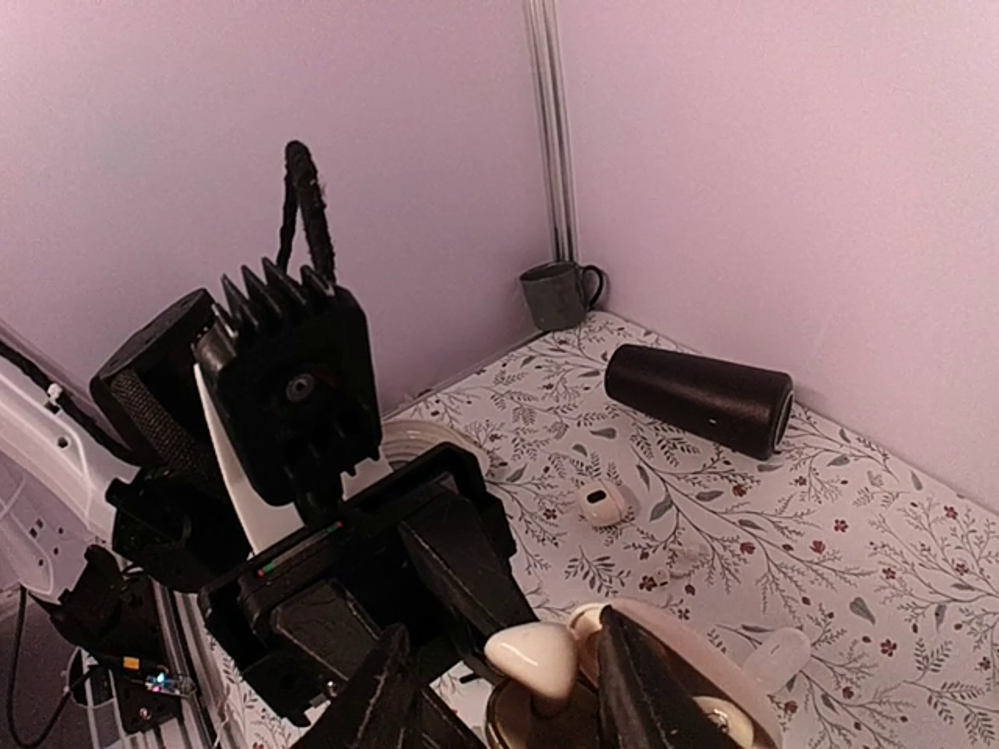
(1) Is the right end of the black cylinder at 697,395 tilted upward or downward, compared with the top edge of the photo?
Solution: downward
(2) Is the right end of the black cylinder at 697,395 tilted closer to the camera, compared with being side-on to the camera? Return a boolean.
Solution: true
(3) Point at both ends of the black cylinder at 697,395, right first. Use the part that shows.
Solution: 786,425 and 608,365
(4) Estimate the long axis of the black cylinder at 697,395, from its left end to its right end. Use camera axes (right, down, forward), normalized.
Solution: x=0.69, y=0.27, z=-0.67
